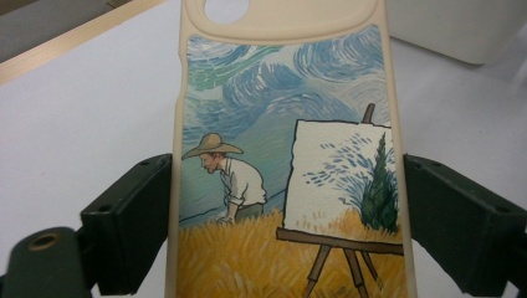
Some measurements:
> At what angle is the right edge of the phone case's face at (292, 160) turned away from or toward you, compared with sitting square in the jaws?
toward me by 1°
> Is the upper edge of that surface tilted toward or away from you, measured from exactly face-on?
away from me
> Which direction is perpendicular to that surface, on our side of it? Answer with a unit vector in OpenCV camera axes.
[-0.02, -0.22, -0.98]
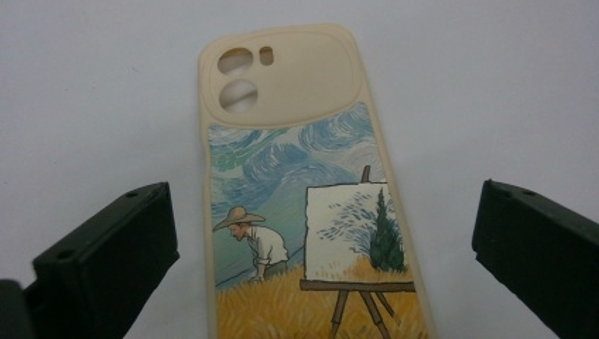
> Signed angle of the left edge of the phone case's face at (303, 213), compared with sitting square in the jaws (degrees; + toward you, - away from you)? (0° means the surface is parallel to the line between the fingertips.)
-2
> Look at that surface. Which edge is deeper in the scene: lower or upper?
the upper edge
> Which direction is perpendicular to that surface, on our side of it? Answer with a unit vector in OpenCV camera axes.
[-0.04, -0.41, -0.91]
